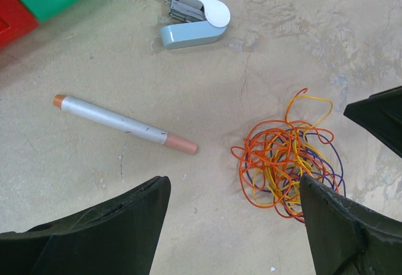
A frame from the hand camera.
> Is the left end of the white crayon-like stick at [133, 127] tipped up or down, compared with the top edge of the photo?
Up.
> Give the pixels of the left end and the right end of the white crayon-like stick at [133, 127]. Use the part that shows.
[53, 99] and [197, 149]
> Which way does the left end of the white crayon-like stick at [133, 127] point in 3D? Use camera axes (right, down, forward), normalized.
[-0.92, -0.35, -0.19]
